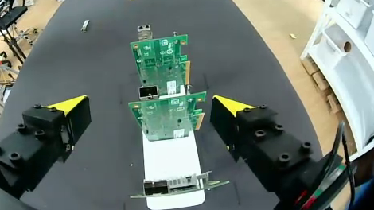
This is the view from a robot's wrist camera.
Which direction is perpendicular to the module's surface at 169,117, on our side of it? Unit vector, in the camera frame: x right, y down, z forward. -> (0.18, 0.88, -0.43)
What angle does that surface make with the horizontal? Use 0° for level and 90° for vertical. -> 90°
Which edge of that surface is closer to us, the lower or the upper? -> upper
